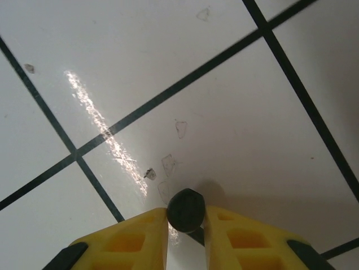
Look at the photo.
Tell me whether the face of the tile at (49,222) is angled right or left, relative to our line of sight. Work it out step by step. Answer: Normal (right, down, forward): x=-0.13, y=0.16, z=-0.98
Result: left
